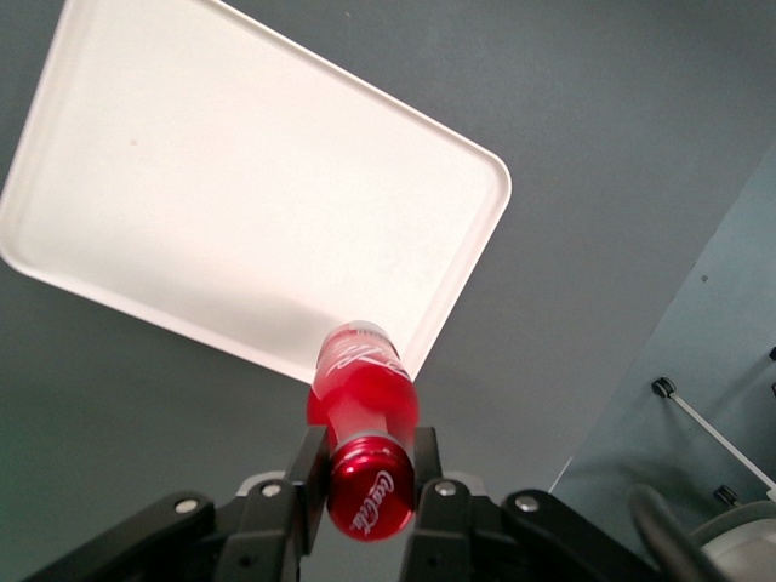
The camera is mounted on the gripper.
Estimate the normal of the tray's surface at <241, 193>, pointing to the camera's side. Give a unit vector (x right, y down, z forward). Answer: (0.15, 0.24, -0.96)
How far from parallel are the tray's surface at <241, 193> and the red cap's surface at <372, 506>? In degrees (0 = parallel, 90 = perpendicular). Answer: 14°.
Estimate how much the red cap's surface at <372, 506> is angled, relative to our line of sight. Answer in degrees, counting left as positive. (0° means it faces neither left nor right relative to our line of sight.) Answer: 4
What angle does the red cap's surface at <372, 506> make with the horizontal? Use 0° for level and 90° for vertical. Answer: 14°.
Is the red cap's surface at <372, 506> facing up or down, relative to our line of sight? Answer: Down.
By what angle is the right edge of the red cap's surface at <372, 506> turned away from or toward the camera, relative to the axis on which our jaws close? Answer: 0°.
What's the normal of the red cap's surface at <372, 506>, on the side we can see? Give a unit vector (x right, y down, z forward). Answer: (-0.03, 0.08, -1.00)
